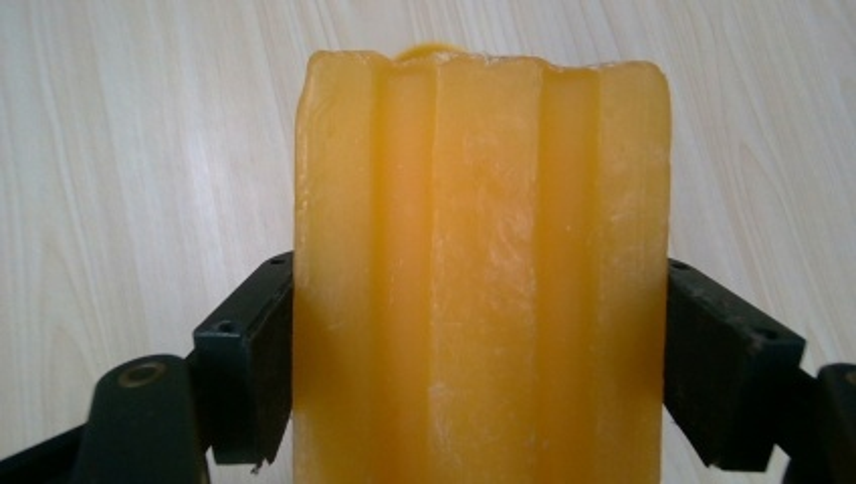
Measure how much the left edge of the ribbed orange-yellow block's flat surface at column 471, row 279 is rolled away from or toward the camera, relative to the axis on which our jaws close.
2° away from the camera

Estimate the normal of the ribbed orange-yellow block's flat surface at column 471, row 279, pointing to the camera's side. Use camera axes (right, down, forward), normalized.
[-0.03, 0.00, -1.00]

